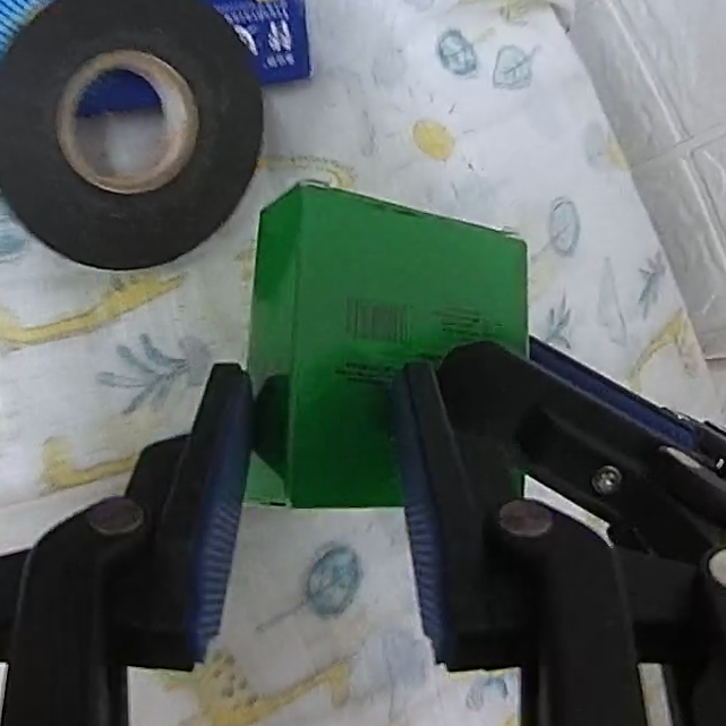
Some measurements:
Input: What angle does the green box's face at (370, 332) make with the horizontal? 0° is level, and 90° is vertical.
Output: 7 degrees.
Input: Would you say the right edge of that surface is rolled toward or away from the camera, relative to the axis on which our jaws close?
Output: Away.
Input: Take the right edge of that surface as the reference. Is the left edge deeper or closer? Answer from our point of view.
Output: Closer.
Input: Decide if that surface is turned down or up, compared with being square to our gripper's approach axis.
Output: Up.
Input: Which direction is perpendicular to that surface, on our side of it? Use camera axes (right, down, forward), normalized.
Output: (0.47, 0.01, -0.88)
